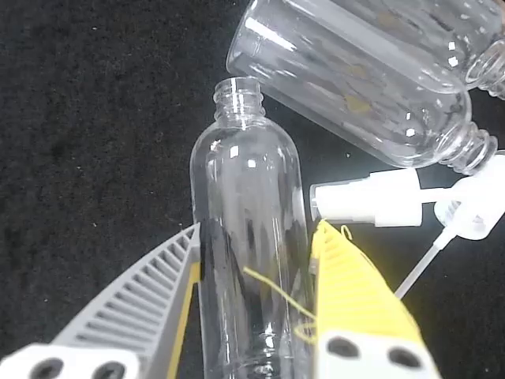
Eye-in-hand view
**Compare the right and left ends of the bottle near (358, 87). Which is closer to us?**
the left end

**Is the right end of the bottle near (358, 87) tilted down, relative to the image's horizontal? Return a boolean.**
true

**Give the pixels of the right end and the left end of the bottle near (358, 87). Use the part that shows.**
(486, 161) and (241, 19)

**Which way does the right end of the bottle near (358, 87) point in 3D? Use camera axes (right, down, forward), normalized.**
[0.87, 0.48, 0.09]

